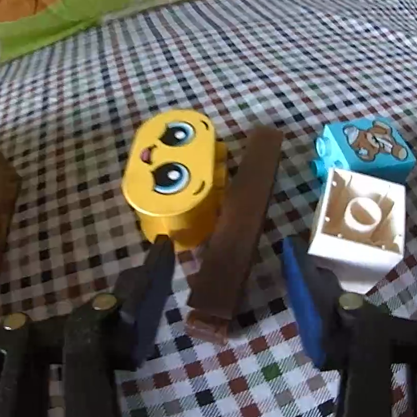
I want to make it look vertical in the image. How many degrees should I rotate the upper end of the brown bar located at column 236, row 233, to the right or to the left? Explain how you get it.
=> Ends: upper column 268, row 126; lower column 200, row 338
Result: turn it 18° to the left
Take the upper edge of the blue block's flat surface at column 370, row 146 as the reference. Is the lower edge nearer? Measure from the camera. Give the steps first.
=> Normal (right, down, forward): (-0.08, -0.55, -0.83)
Result: yes
